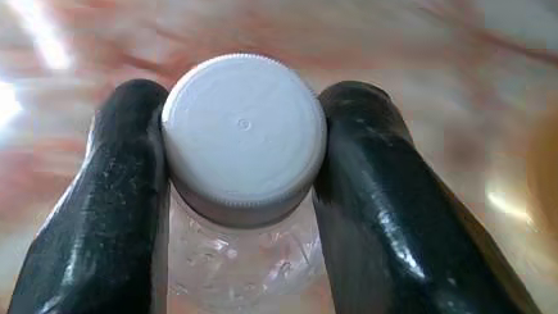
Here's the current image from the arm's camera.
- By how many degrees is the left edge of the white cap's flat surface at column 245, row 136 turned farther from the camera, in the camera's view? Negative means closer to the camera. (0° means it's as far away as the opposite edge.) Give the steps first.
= Normal (right, down, forward): (0.10, -0.44, -0.89)
Result: -3
